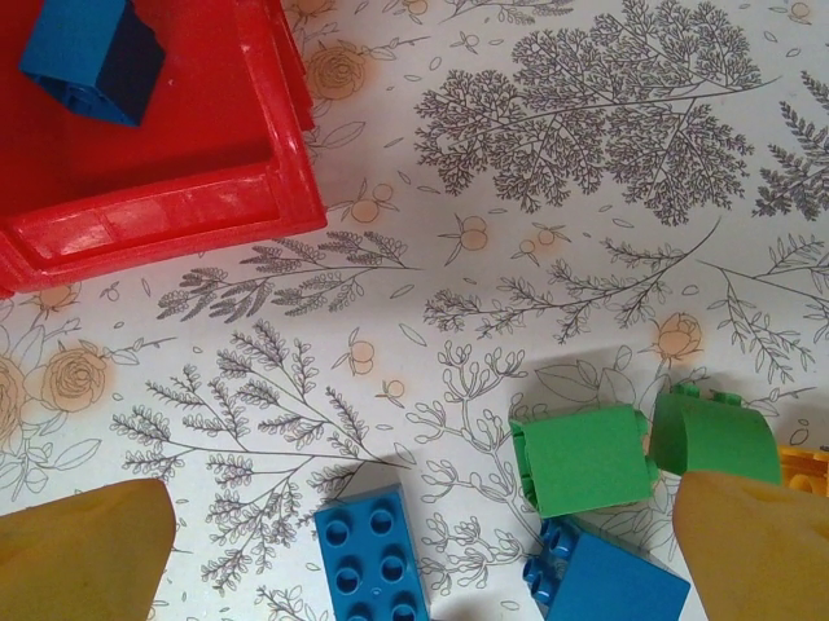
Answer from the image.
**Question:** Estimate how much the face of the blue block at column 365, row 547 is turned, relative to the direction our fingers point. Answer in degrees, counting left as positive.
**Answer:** 0

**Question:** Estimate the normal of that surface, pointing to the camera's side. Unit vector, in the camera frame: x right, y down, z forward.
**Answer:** [-0.02, -0.17, -0.99]

